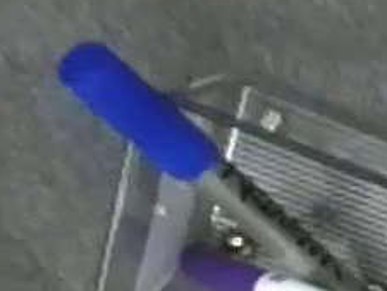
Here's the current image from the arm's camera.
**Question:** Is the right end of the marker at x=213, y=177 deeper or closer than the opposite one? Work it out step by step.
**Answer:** Ends: right x=340, y=289; left x=70, y=50
Axis, left to right (right, down, forward): (0.56, 0.55, 0.63)
Result: Deeper

